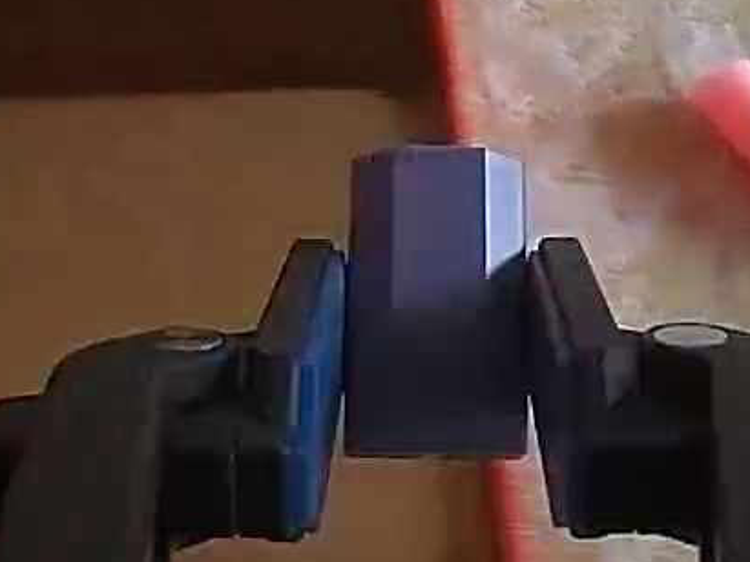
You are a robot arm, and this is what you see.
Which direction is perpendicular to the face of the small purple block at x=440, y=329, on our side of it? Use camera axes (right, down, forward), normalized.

x=-0.02, y=0.02, z=-1.00

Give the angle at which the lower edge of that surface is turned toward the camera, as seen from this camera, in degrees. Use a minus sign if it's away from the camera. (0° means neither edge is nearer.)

-3

